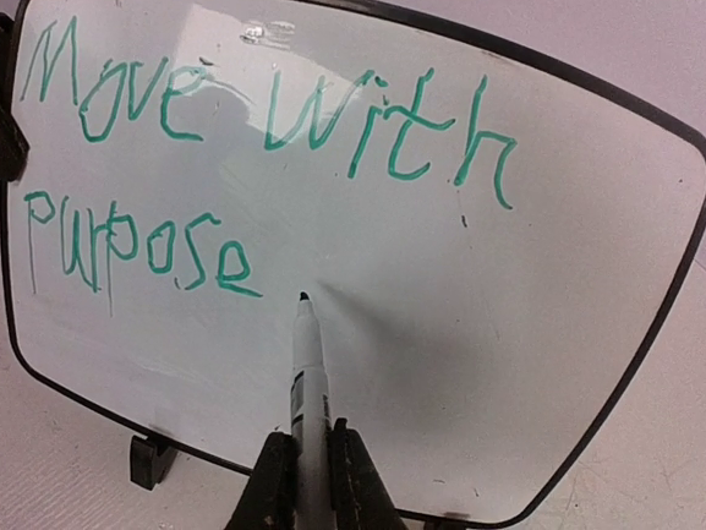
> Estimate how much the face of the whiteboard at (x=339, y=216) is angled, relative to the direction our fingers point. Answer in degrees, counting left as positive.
10
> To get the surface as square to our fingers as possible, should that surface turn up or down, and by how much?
Turn it down by 9 degrees.
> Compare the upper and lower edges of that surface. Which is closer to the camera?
The upper edge.
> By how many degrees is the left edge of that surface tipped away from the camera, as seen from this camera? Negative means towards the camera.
7
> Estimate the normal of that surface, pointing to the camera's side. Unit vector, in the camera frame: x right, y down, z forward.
[-0.08, 0.35, -0.93]
